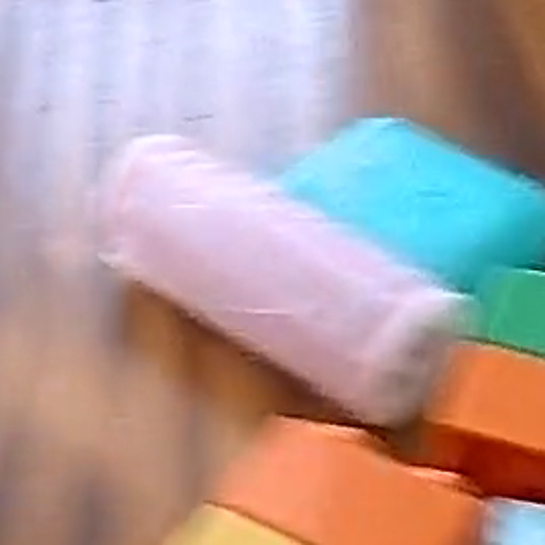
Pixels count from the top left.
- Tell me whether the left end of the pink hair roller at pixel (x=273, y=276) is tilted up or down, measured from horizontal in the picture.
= up
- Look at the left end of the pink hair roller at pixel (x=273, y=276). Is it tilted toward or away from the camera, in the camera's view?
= away from the camera
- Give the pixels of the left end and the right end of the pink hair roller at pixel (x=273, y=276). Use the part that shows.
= (x=107, y=173) and (x=437, y=383)
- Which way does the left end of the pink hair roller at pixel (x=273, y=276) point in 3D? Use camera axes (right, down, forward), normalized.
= x=-0.72, y=-0.47, z=0.52
